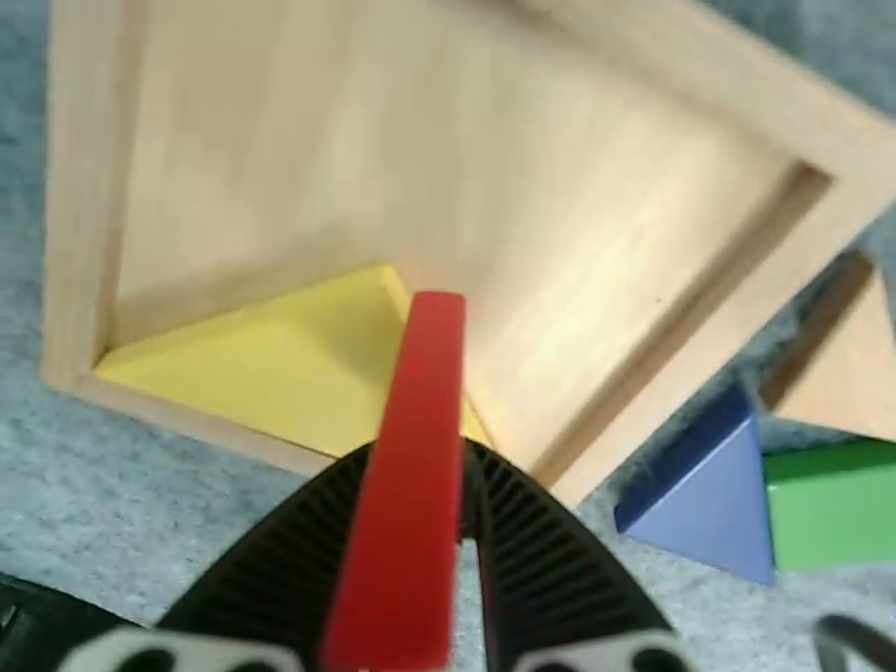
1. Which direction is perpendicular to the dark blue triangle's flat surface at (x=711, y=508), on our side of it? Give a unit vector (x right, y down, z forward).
[-0.09, 0.60, -0.80]
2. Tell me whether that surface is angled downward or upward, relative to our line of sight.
Down.
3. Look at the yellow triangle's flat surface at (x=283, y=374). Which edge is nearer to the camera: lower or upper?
Upper.
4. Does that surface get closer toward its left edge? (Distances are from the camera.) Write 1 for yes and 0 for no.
0
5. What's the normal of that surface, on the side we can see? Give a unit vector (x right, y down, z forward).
[-0.09, 0.63, -0.77]
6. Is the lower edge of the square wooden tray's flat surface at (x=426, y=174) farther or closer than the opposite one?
Farther.
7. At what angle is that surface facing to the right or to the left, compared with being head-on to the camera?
7° left.
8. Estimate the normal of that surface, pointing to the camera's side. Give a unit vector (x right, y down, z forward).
[-0.08, 0.63, -0.77]
